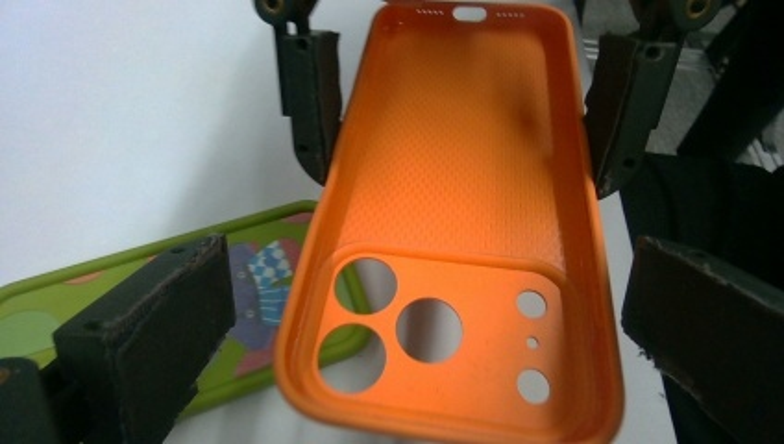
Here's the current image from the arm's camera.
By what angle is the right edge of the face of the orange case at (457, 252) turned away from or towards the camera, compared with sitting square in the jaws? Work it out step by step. Normal (right, down, forward): (-0.02, -0.51, -0.86)
Line between the fingertips: (1.00, 0.00, 0.00)
Result: 1° towards
